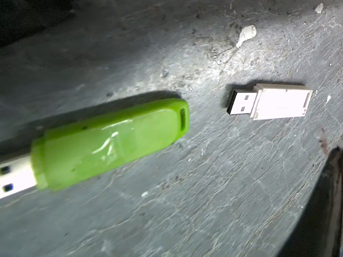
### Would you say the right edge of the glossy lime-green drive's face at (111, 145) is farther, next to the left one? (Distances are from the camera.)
Yes.

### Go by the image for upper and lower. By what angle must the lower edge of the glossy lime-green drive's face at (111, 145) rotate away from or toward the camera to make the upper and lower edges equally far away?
Turn it 29 degrees toward the camera.

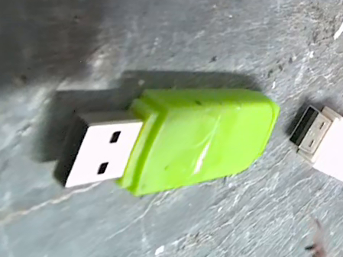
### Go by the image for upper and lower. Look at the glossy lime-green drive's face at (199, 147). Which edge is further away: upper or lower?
Lower.

